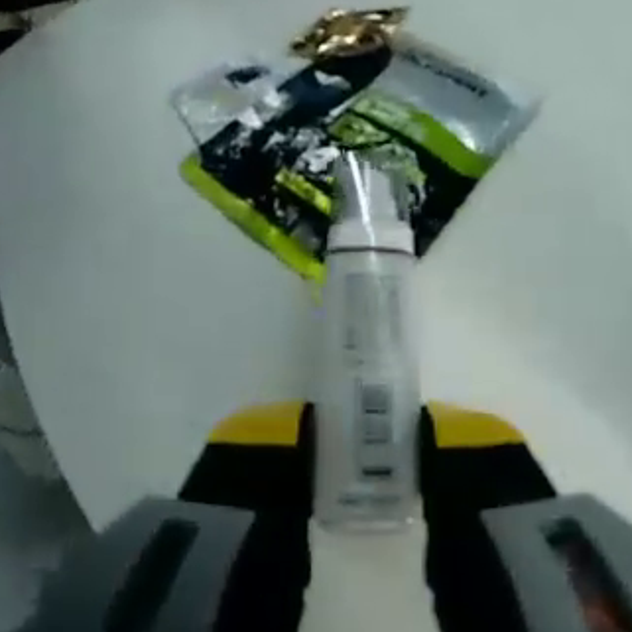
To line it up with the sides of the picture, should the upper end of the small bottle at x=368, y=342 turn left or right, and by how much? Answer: 0°.
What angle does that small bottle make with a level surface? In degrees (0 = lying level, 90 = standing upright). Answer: 0°.
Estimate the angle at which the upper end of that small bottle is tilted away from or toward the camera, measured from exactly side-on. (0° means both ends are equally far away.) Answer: 20° away from the camera.
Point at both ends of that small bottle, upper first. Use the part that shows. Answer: x=367, y=154 and x=369, y=527
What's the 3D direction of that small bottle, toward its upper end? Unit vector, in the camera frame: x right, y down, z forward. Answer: (0.05, -0.94, 0.34)
